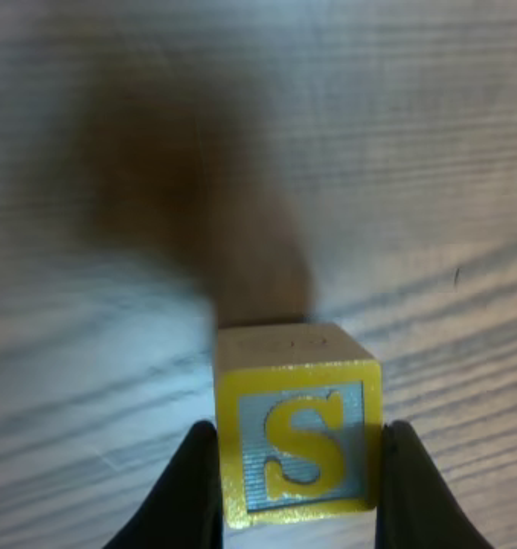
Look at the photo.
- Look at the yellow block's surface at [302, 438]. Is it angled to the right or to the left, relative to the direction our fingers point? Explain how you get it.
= Normal (right, down, forward): [0.07, 0.12, -0.99]
Fingers: [0.07, -0.44, 0.90]
Result: right
